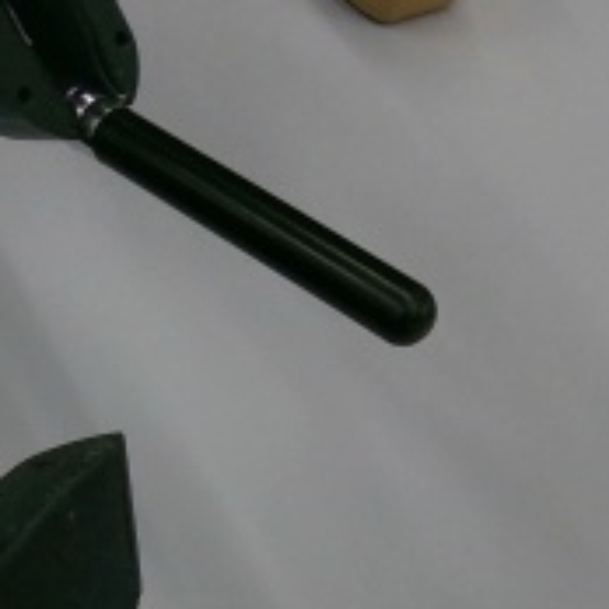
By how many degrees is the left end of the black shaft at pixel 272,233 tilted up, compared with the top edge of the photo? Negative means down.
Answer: 32
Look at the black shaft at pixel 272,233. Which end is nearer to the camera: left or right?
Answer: the right end
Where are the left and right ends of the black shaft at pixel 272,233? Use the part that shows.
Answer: 97,125 and 428,330
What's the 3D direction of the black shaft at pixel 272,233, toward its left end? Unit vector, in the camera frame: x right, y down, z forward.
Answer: [-0.77, -0.49, 0.40]
